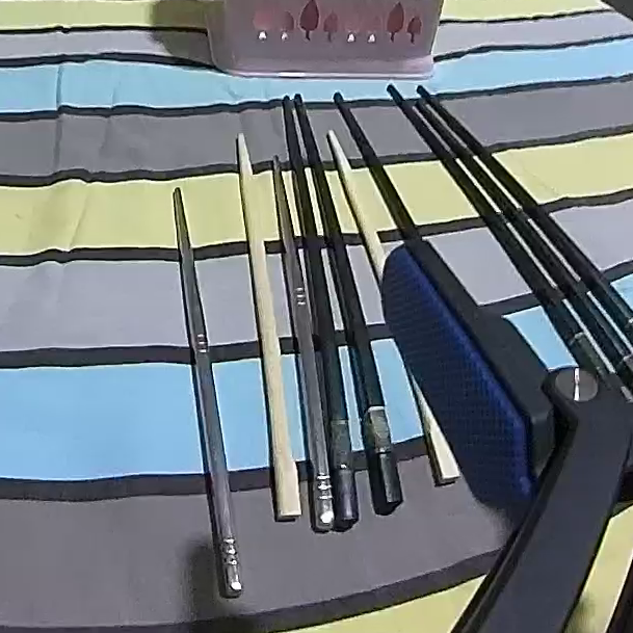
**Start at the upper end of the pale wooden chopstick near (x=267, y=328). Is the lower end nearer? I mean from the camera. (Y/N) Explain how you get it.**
Ends: lower (x=287, y=519); upper (x=239, y=134)
Axis, upper to lower (right, down, forward): (0.17, 0.79, -0.58)
Result: Y

